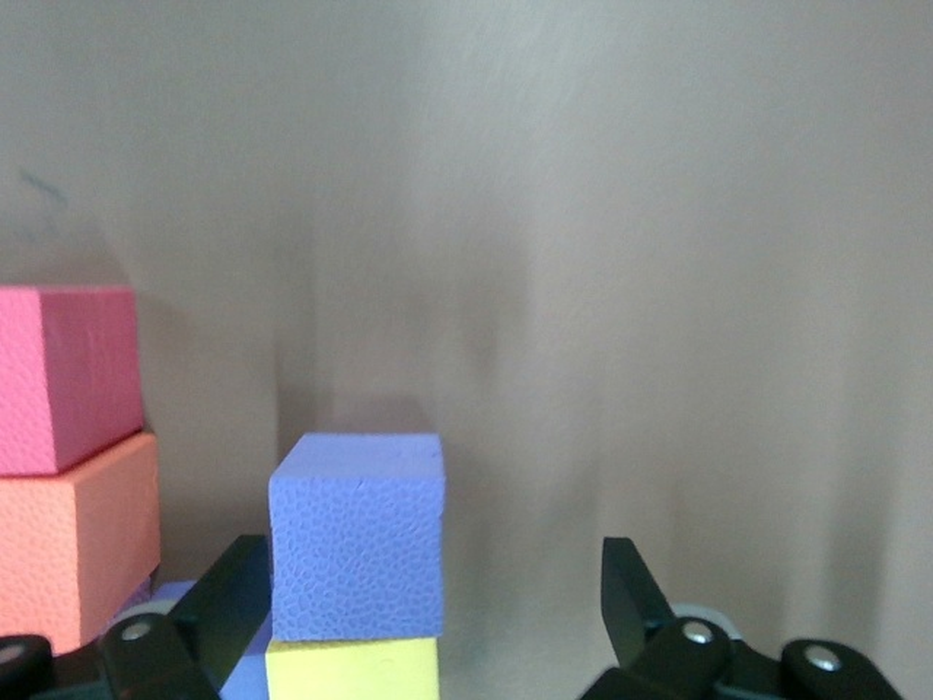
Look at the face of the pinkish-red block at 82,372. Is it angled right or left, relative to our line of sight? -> Right.
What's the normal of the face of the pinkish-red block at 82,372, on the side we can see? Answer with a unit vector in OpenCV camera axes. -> [1.00, -0.03, 0.09]
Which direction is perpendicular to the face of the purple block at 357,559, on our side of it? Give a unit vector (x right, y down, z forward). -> [0.09, 0.07, -0.99]
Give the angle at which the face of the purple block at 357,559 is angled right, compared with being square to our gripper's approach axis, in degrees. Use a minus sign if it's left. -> 6
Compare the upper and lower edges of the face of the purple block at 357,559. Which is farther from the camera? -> The lower edge.
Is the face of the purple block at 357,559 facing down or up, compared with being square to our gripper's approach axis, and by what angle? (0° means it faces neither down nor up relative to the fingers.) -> 0 degrees.
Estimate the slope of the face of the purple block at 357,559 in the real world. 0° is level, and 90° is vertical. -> 2 degrees.
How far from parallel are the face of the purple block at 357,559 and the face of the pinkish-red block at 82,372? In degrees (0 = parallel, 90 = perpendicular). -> 90 degrees.
